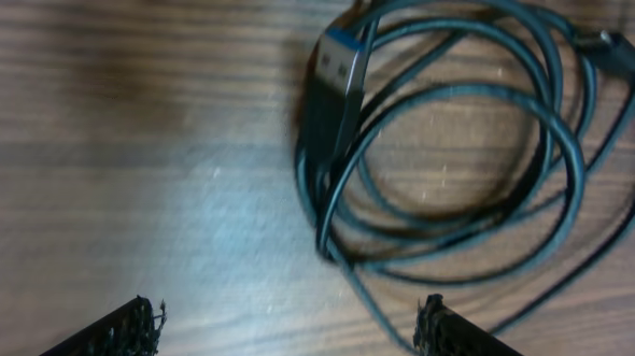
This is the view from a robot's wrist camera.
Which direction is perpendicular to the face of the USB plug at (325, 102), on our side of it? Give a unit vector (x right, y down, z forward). x=-0.80, y=0.36, z=-0.48
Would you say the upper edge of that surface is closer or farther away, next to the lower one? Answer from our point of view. Closer.
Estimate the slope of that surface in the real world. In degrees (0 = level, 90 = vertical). 64°.
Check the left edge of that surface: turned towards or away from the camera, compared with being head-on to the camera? Away from the camera.
